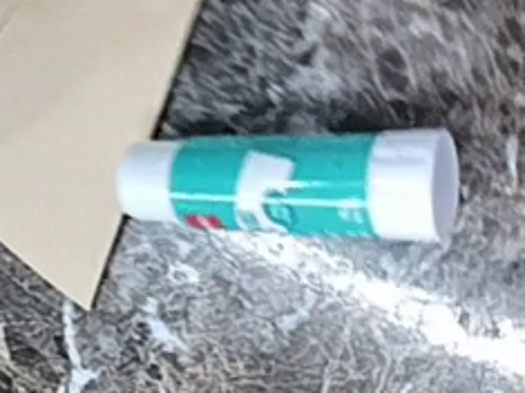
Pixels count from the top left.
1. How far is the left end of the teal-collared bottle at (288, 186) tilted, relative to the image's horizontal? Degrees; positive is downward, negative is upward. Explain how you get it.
Ends: left (119, 177); right (457, 191)
Result: -2
